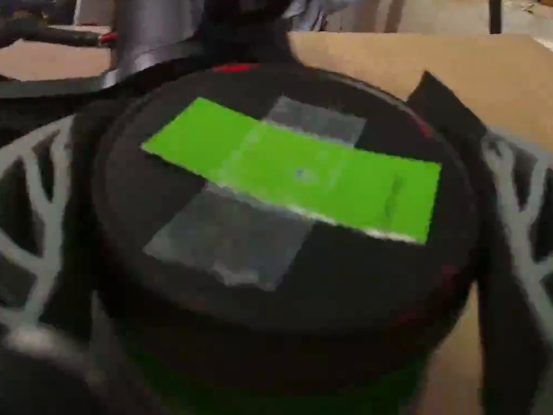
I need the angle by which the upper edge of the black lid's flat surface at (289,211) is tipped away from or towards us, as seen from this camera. Away by 43 degrees.
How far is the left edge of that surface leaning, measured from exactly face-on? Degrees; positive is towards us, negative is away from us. 6
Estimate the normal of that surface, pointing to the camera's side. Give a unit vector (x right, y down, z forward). [0.06, -0.68, -0.73]
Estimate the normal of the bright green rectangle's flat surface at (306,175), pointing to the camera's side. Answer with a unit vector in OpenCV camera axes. [0.06, -0.69, -0.73]
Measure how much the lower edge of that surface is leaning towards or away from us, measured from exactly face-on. Towards by 47 degrees.
